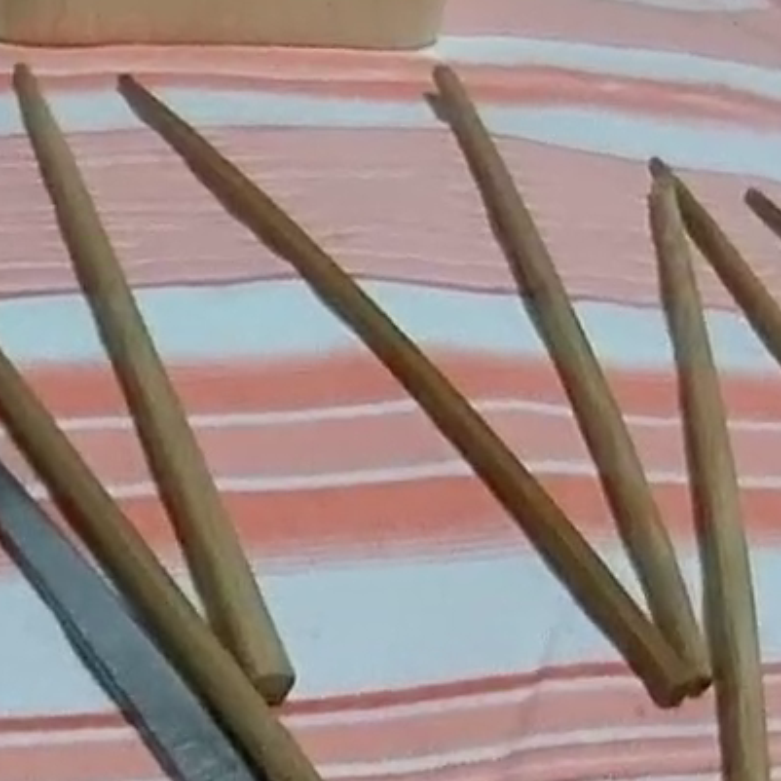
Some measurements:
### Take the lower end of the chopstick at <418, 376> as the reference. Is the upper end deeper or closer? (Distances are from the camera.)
Deeper.

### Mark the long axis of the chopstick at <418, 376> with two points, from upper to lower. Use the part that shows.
<120, 78> and <684, 702>

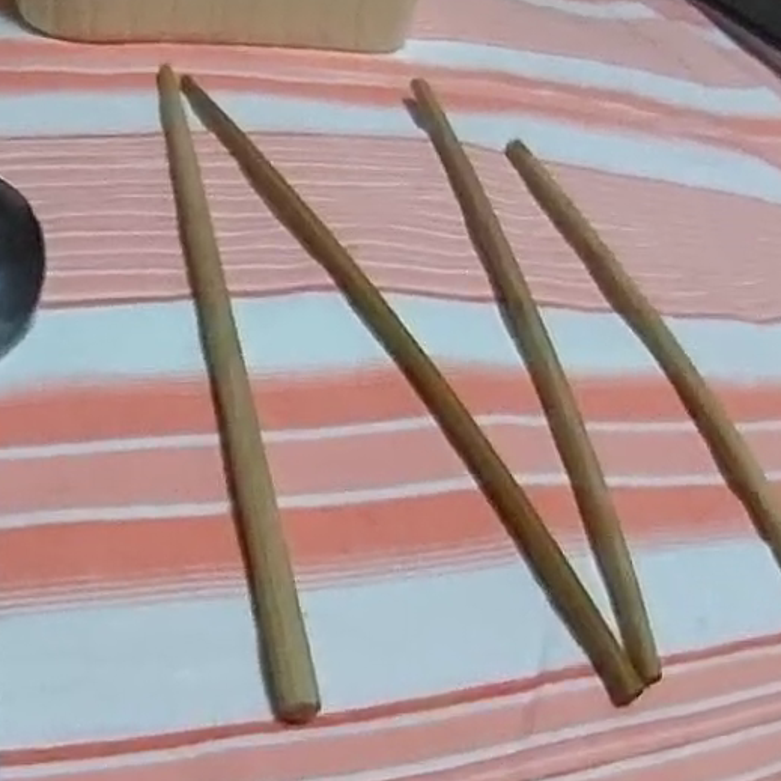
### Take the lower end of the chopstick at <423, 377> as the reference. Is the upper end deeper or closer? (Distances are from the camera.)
Deeper.

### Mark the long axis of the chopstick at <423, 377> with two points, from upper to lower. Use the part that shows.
<180, 78> and <632, 700>

